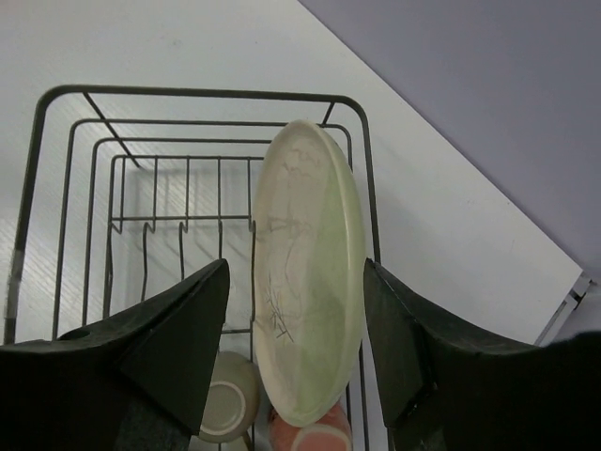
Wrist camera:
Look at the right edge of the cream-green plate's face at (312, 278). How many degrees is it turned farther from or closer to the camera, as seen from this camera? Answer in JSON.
{"direction": "closer", "degrees": 66}

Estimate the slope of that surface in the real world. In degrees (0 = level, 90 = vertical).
75°

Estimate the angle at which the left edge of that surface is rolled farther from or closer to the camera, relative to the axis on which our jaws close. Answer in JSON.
{"direction": "farther", "degrees": 66}

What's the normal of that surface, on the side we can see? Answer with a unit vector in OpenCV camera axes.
(-0.93, -0.05, -0.37)

